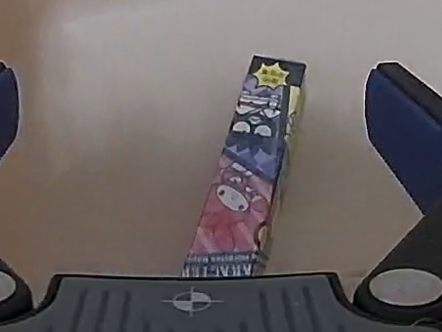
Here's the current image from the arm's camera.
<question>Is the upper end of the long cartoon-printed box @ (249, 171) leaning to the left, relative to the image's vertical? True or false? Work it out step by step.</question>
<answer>Ends: upper (277, 57); lower (218, 285)
Result: False.</answer>
